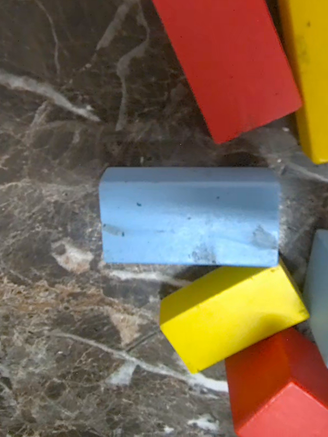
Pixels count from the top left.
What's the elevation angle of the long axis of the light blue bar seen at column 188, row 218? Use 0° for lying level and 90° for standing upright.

0°

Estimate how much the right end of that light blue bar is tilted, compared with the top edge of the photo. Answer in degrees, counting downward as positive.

2

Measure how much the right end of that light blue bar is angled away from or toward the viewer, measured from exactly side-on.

0°

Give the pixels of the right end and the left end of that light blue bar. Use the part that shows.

column 282, row 222 and column 98, row 215

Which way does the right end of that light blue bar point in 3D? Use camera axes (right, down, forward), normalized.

x=1.00, y=0.03, z=-0.06

